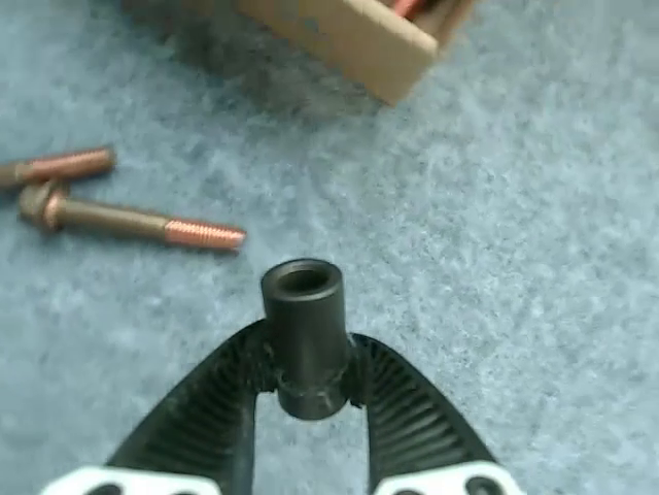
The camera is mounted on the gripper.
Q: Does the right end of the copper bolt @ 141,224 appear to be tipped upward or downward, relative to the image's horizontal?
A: Down.
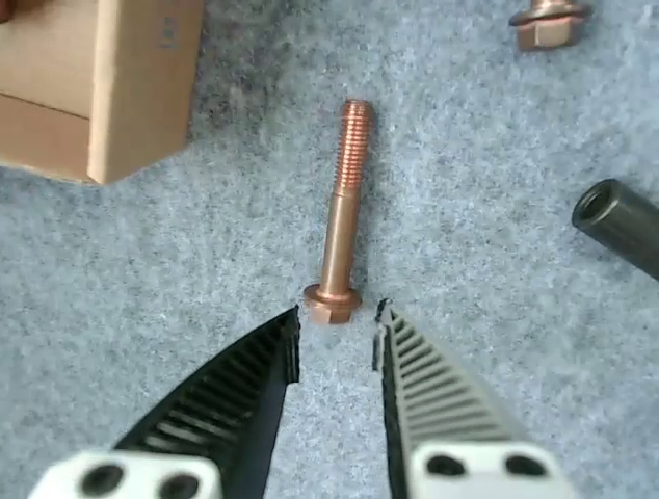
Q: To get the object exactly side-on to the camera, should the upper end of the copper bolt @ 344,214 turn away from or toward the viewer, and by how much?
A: Turn it 16° away from the viewer.
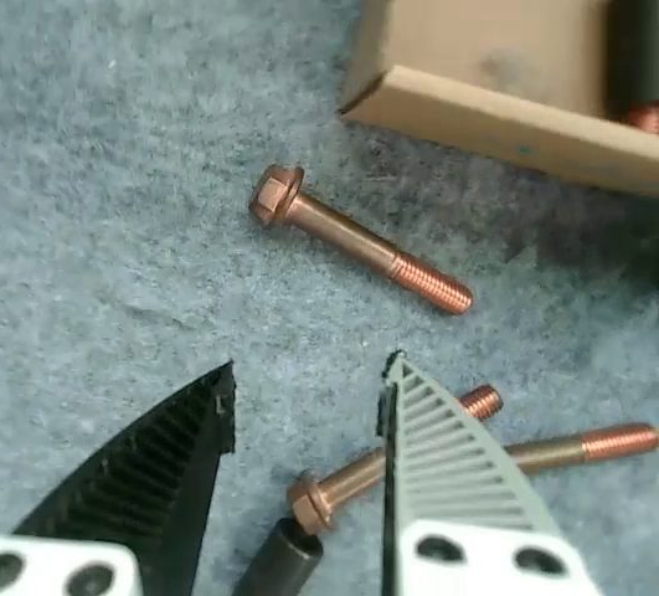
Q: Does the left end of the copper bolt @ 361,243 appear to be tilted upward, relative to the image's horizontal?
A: Yep.
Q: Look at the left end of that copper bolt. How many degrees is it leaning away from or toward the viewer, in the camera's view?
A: 15° toward.
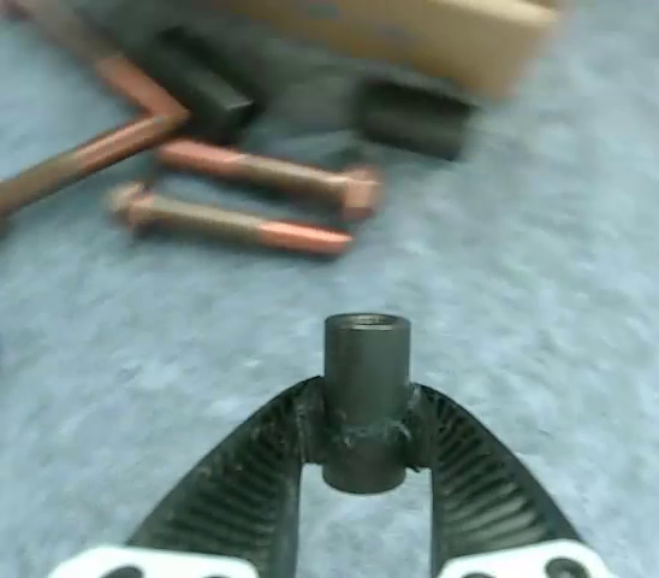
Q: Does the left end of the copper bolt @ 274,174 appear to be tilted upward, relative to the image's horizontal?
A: Yep.
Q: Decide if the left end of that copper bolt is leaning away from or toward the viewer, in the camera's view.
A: Away.
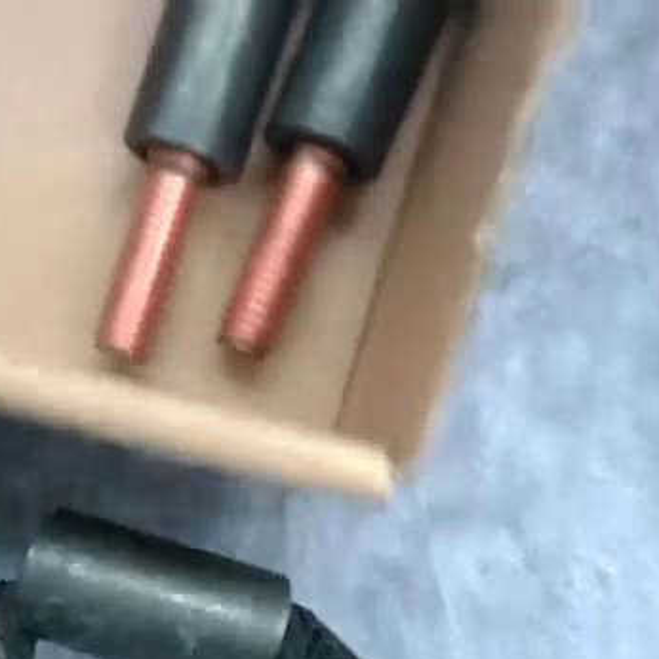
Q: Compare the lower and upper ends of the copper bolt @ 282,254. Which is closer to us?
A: Lower.
